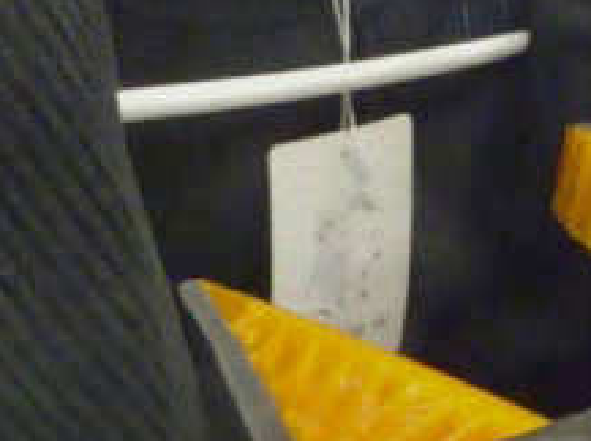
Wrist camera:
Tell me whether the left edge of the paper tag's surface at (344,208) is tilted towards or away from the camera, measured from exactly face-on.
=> towards the camera
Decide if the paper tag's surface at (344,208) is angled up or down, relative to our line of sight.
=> down
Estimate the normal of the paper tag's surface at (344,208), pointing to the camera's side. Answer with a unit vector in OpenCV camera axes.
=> [0.50, 0.40, -0.77]
